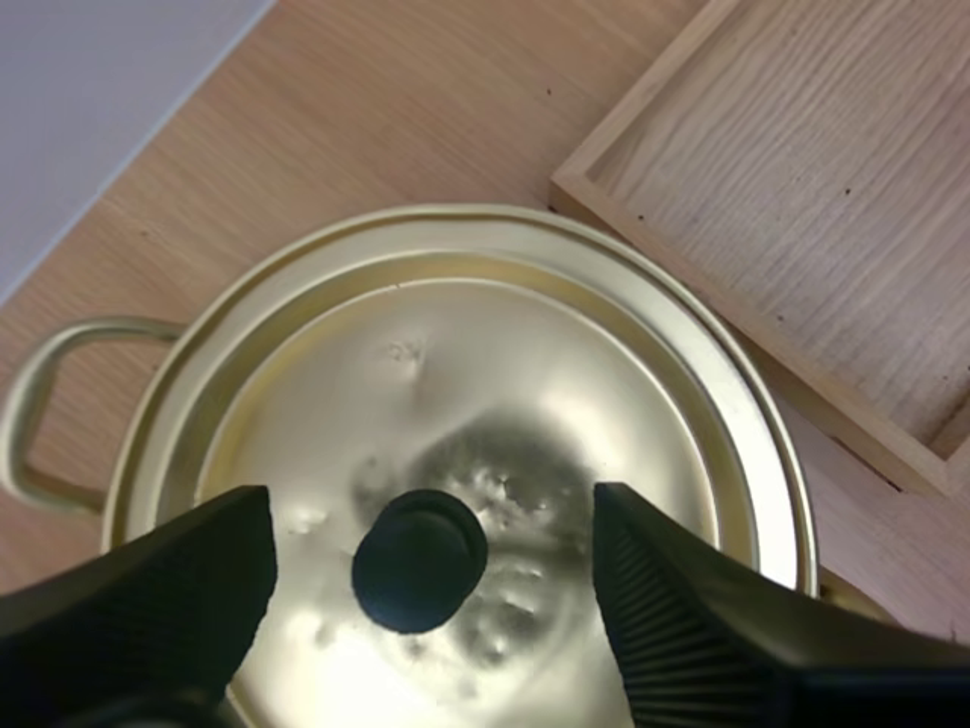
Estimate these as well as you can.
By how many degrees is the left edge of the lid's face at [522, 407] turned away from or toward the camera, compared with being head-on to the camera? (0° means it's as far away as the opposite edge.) 4° away from the camera.
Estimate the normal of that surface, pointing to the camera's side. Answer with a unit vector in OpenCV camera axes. (-0.13, -0.19, -0.97)
